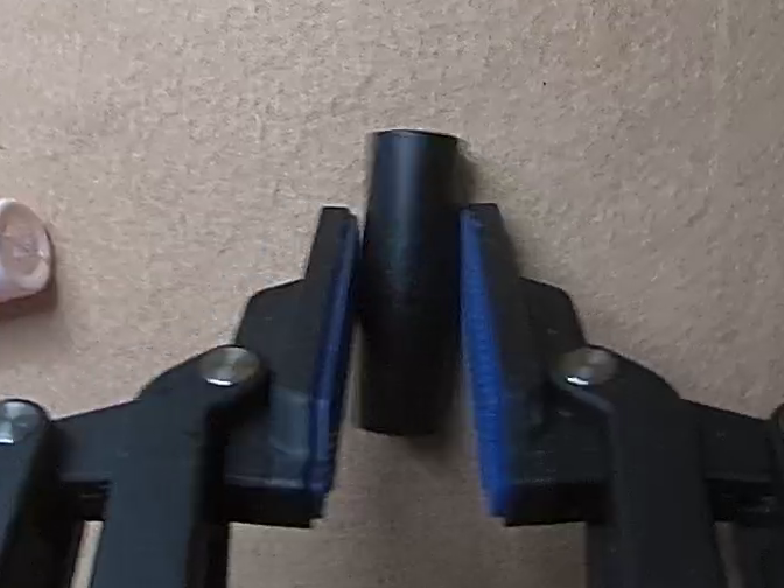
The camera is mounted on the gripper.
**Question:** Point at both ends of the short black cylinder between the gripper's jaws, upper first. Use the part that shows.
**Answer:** (408,130) and (411,438)

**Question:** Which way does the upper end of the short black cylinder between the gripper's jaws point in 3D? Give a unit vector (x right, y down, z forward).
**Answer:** (-0.01, -0.99, -0.15)

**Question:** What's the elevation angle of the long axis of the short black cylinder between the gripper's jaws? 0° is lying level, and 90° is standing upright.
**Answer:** 5 deg.

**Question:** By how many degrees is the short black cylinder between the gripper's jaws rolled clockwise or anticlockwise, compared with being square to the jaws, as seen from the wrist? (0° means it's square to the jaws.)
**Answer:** 1 deg anticlockwise.

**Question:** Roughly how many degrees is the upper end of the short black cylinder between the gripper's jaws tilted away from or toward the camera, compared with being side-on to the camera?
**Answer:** 8 deg toward.

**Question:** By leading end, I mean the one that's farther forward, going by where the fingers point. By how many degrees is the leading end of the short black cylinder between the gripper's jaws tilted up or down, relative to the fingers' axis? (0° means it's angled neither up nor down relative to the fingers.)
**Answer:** 64 deg up.

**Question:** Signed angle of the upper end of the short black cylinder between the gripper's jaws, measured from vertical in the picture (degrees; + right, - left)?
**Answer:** -1

